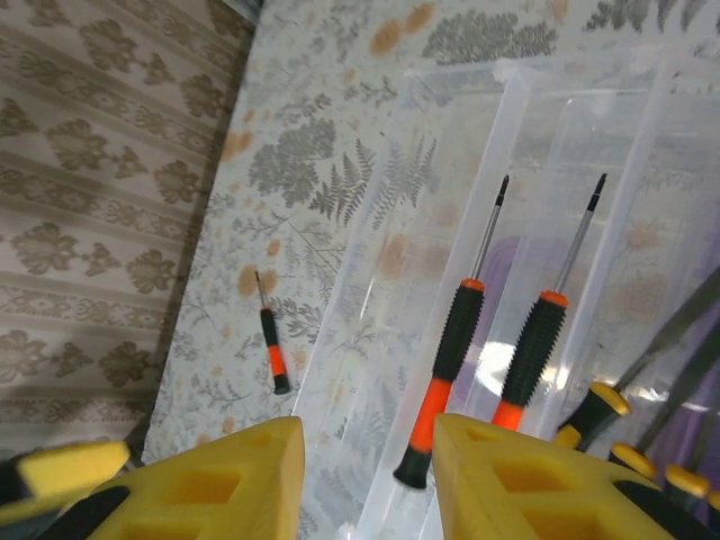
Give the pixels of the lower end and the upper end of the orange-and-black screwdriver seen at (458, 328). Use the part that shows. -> (406, 485) and (508, 176)
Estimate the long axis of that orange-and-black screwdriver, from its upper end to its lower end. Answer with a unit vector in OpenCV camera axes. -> (-0.33, 0.94, -0.08)
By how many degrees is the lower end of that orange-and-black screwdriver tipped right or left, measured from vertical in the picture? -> left by 18 degrees
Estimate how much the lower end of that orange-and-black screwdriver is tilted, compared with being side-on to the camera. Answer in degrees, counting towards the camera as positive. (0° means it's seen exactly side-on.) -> 2
